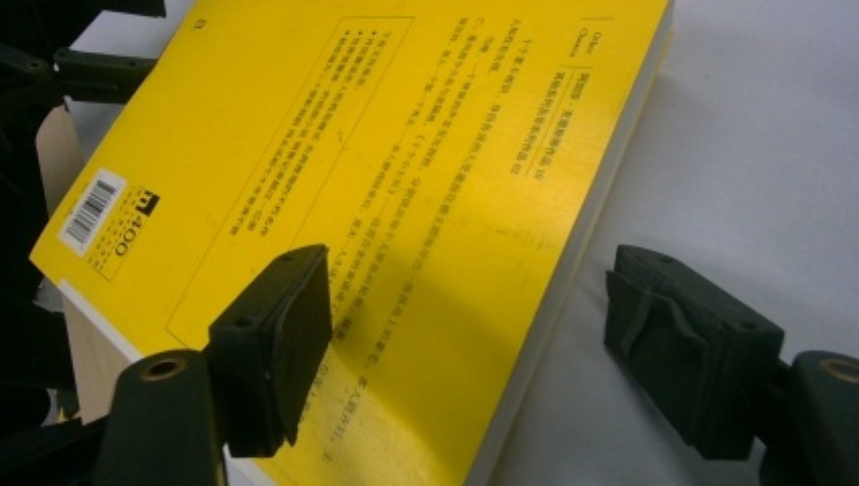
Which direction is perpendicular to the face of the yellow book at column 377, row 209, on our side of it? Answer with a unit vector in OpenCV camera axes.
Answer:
[-0.40, -0.31, -0.86]
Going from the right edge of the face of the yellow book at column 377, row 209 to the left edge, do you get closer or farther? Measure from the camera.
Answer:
Farther.
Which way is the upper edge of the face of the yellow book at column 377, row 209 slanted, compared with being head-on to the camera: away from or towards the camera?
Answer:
Away from the camera.
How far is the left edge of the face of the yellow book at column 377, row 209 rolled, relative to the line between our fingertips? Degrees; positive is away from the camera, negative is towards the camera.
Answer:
24
